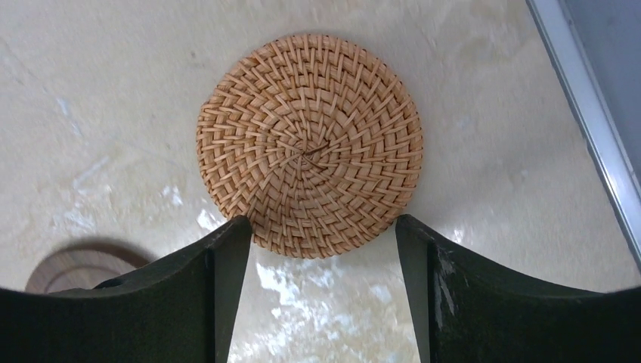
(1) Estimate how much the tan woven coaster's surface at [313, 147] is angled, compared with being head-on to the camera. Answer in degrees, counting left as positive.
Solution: 7
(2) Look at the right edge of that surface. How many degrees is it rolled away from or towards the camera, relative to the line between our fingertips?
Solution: 5° towards the camera
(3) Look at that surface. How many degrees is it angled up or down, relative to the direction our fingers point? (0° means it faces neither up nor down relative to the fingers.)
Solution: 41° up
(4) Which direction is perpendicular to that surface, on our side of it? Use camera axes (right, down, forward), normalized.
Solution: x=-0.10, y=0.17, z=-0.98
